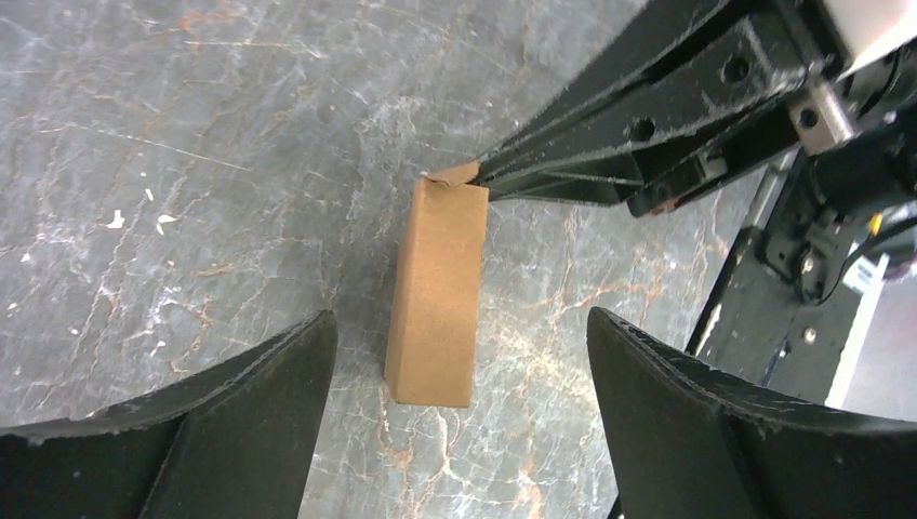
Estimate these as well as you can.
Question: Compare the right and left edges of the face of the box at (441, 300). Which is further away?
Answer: Right

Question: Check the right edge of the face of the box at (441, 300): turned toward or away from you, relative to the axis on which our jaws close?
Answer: Away

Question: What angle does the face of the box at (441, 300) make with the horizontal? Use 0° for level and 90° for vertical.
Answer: 2 degrees

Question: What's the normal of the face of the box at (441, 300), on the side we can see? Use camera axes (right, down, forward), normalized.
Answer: x=0.25, y=-0.20, z=-0.95

